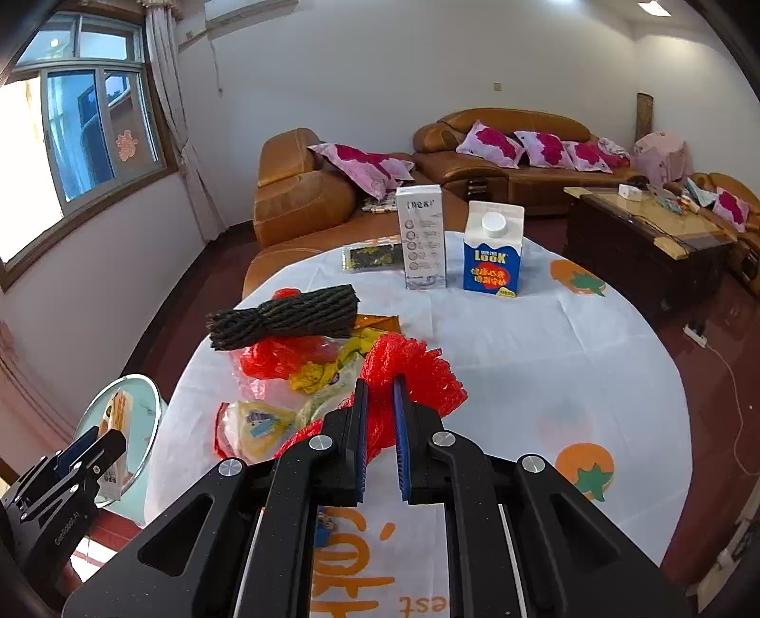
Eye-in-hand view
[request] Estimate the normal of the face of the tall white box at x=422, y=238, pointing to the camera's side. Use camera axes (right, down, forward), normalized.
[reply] (-0.12, 0.60, -0.79)
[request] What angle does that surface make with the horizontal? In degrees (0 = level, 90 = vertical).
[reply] 90 degrees.
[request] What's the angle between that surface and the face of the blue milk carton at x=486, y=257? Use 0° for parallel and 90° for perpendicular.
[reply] 17 degrees.
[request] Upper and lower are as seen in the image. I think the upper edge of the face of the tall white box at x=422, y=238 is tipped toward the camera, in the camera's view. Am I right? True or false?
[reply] True.
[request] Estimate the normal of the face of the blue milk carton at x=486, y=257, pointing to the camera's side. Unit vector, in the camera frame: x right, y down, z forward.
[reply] (-0.41, 0.59, -0.70)
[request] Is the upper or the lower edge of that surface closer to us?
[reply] Upper.
